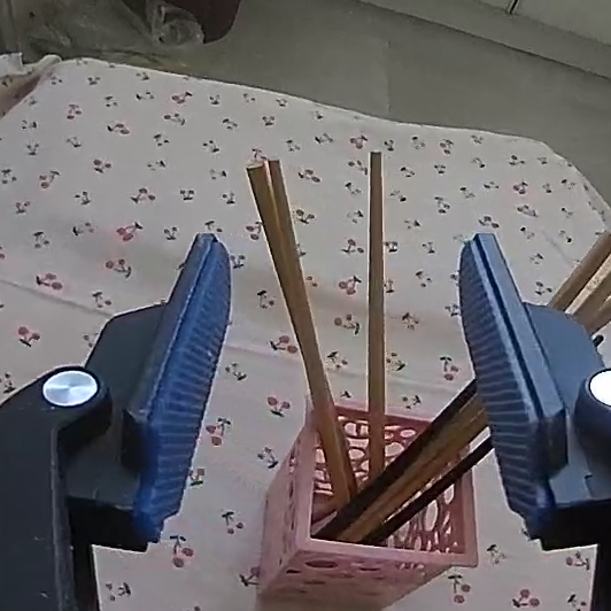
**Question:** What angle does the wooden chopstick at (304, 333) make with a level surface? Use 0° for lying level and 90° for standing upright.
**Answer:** 51°

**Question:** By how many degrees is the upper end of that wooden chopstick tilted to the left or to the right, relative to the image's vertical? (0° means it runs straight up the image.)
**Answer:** left by 14°

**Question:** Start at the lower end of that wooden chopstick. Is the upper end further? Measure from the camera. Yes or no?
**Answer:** no

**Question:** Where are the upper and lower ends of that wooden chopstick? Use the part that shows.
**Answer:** (263, 162) and (350, 502)

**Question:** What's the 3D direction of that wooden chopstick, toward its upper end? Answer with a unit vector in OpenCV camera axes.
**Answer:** x=-0.21, y=-0.88, z=-0.42

